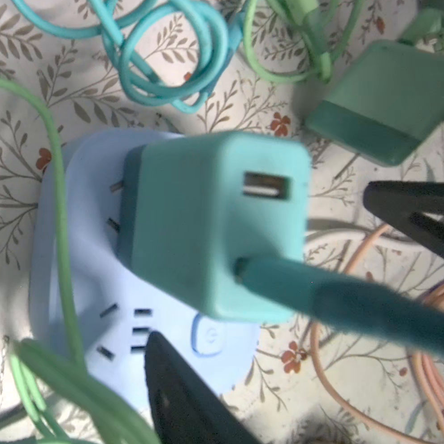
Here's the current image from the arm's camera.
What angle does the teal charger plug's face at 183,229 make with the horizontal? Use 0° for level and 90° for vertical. 86 degrees
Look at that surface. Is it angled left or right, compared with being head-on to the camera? Left
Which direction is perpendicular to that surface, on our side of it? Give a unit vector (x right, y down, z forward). (-0.73, -0.03, -0.69)
